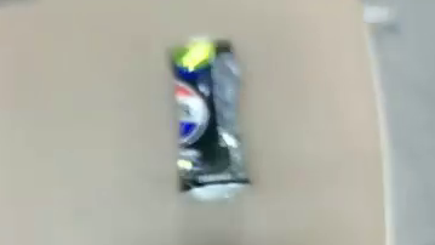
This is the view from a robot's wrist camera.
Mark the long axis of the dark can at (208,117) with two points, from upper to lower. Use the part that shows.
(199,37) and (214,198)
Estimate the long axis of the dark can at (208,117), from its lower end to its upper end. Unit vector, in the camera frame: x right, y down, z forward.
(-0.09, -0.97, 0.23)
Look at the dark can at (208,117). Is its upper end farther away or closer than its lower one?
farther away
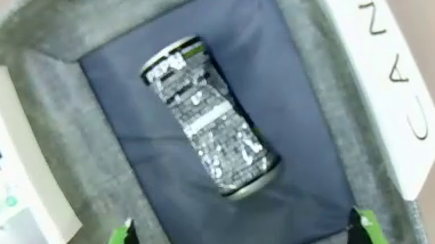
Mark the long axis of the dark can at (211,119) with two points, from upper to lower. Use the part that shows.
(166,47) and (256,190)
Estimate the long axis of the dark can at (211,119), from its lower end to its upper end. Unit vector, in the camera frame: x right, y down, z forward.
(-0.53, -0.85, -0.04)
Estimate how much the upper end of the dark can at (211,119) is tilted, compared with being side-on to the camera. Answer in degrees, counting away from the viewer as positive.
-2
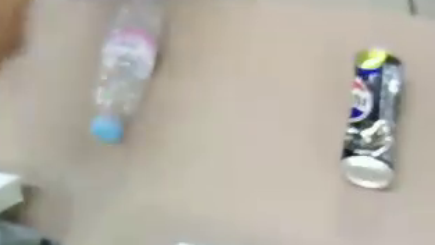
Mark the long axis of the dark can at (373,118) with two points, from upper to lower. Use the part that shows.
(380,49) and (361,186)
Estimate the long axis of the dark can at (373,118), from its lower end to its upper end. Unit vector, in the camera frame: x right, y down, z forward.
(0.26, -0.90, 0.34)
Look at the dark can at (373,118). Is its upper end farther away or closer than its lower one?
farther away
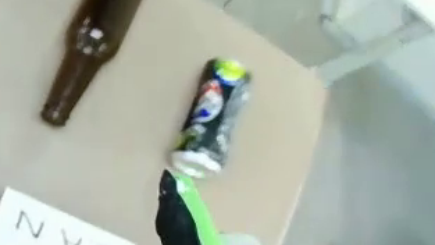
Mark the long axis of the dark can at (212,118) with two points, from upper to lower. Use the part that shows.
(230,59) and (192,176)
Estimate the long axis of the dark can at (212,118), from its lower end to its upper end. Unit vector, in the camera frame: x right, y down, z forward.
(0.28, -0.87, 0.41)
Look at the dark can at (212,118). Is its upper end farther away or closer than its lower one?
farther away
